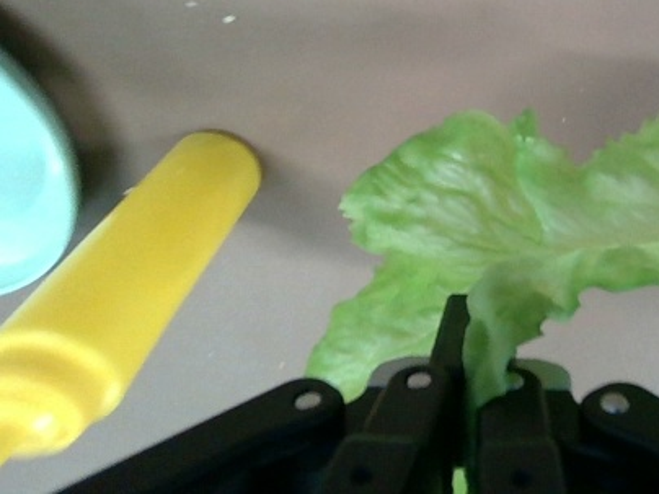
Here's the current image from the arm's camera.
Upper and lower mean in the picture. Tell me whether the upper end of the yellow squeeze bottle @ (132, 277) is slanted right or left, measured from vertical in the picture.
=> right
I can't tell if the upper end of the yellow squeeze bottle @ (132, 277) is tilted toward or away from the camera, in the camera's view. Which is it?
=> away
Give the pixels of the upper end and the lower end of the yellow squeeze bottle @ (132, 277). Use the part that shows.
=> (231, 136) and (0, 462)
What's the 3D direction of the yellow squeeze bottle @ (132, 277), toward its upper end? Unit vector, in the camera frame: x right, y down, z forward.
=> [0.23, -0.69, 0.68]
